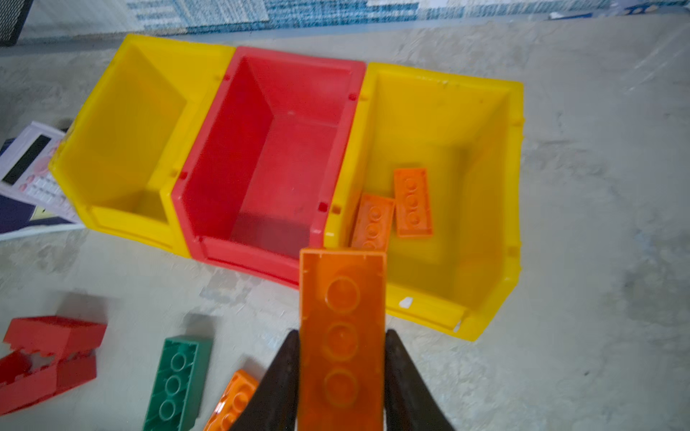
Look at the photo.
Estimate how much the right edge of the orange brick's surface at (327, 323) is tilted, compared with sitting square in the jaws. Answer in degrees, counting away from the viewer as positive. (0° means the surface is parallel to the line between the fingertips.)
-7
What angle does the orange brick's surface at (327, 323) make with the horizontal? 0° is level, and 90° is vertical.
11 deg.
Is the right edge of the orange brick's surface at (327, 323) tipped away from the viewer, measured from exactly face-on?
No.
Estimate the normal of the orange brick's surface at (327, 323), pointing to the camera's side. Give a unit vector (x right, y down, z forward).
[-0.09, -0.10, -0.99]
